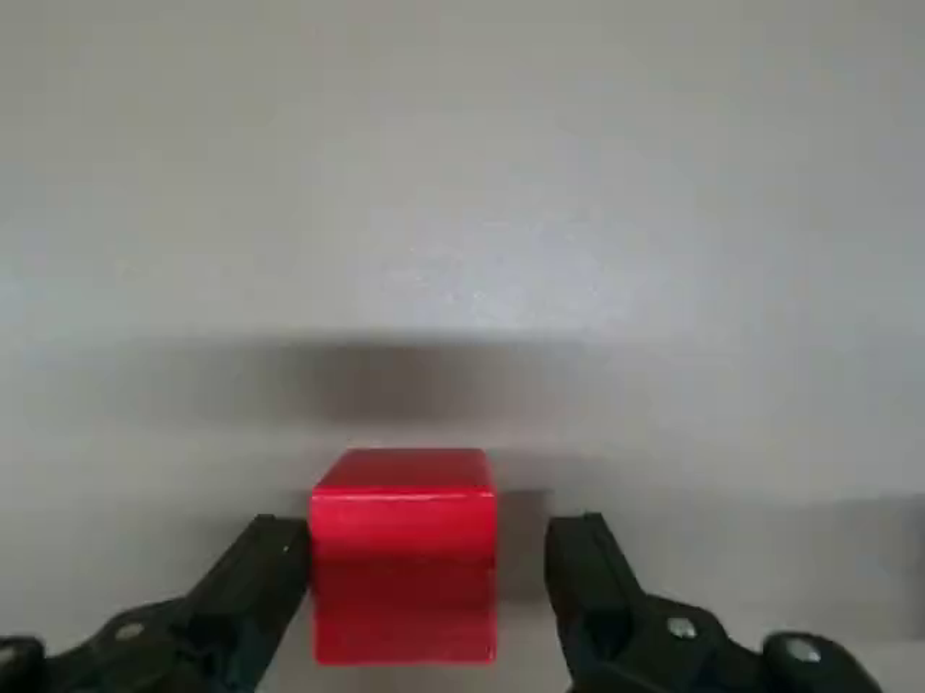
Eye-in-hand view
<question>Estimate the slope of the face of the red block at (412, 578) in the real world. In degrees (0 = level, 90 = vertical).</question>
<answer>2°</answer>
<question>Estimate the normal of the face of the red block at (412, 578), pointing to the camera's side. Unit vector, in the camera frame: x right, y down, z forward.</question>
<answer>x=0.06, y=0.02, z=-1.00</answer>
